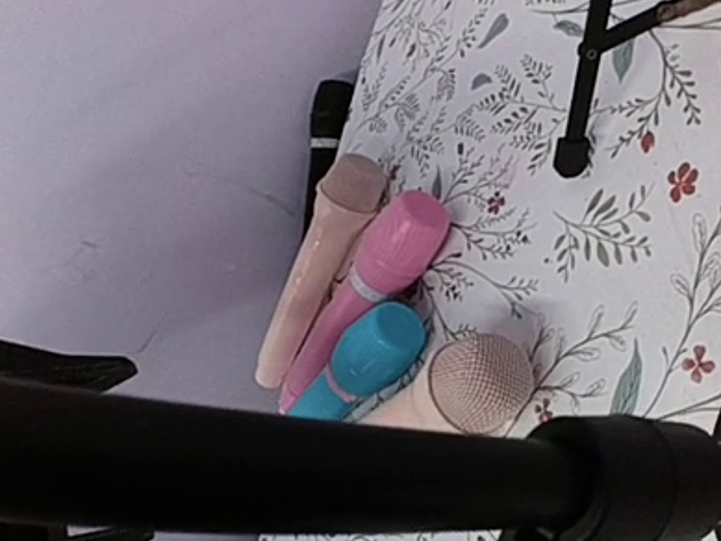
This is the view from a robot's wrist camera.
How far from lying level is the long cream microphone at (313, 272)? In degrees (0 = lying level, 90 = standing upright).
2°

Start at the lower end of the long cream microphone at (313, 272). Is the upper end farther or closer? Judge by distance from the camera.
closer

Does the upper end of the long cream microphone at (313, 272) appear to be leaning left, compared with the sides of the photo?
no

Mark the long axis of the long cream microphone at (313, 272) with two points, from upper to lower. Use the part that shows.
(368, 159) and (263, 386)

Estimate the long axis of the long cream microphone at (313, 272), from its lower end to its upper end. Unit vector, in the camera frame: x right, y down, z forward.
x=0.40, y=-0.77, z=-0.50

